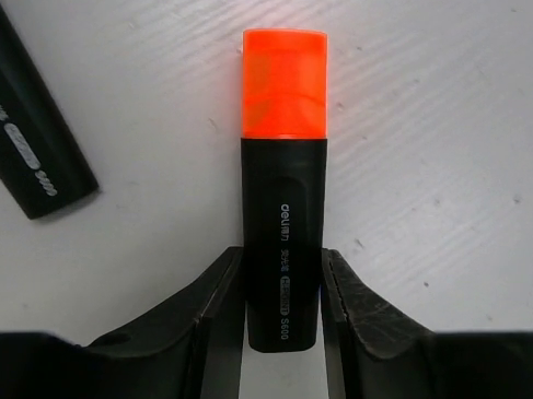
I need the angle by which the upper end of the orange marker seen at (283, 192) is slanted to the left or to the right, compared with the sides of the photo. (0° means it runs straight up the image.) 1 degree left
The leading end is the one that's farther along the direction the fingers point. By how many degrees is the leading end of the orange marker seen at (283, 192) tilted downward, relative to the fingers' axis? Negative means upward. -50
